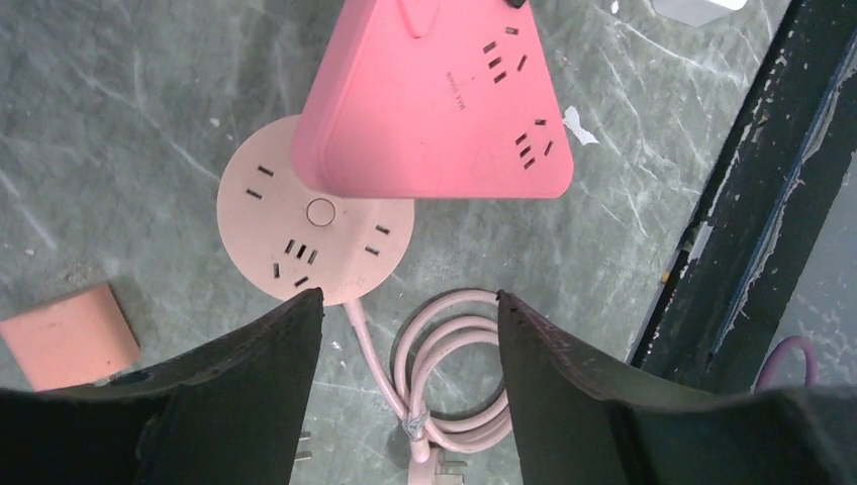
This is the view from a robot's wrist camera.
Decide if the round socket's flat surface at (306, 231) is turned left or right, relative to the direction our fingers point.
right
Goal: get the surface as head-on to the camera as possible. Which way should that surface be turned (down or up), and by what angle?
turn it 6 degrees up
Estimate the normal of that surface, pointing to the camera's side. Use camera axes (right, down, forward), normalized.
x=0.29, y=0.13, z=-0.95
